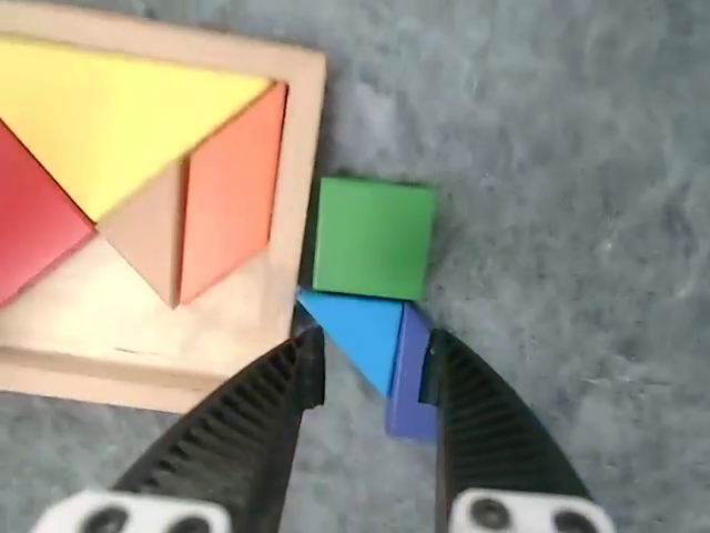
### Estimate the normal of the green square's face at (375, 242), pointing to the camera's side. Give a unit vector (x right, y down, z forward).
[0.00, 0.24, -0.97]

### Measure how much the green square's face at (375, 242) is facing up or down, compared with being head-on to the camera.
11 degrees down

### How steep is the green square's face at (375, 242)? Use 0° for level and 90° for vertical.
1 degree

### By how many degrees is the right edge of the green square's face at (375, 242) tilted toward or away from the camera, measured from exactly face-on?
2 degrees away

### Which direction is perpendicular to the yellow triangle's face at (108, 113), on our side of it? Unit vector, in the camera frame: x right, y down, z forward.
[0.01, 0.25, -0.97]

